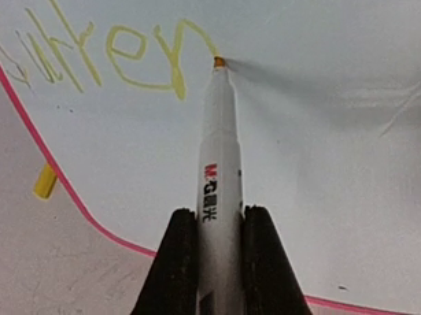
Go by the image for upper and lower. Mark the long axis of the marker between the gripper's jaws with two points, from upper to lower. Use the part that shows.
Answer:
220,58 and 220,314
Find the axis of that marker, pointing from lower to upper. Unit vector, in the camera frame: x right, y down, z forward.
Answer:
x=0.02, y=-0.70, z=0.71
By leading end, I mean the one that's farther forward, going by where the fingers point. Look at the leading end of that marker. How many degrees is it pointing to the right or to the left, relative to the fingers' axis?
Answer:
0°.
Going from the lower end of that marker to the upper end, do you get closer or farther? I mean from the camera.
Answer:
Farther.
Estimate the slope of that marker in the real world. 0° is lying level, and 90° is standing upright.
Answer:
19°.
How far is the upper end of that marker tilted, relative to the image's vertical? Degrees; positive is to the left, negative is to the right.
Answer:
0
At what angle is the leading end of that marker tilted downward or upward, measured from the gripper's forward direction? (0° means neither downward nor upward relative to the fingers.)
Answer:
Down by 3°.
